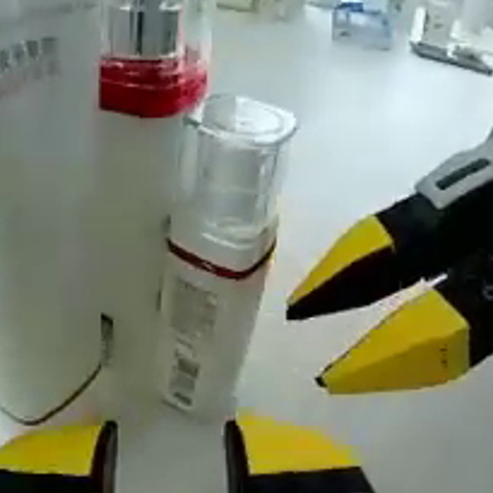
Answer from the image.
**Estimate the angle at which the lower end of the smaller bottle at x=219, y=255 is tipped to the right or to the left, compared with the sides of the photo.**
10 degrees to the left

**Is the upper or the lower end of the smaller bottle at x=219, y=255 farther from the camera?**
the lower end

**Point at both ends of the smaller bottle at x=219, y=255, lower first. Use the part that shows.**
x=188, y=412 and x=246, y=97

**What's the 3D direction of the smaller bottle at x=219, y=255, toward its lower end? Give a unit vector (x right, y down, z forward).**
x=-0.17, y=0.83, z=0.52

